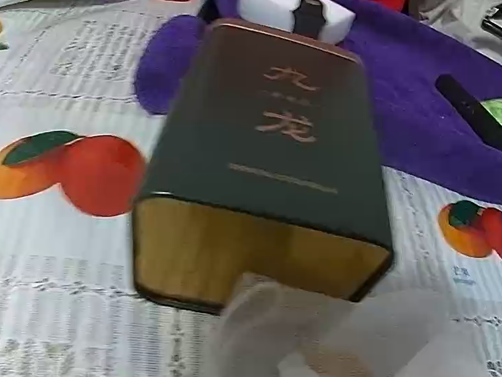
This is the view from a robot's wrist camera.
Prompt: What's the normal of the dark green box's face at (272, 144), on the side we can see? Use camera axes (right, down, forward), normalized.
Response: (0.21, -0.66, -0.72)

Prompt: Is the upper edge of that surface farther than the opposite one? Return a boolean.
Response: True

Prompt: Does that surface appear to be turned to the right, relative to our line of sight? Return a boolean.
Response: True

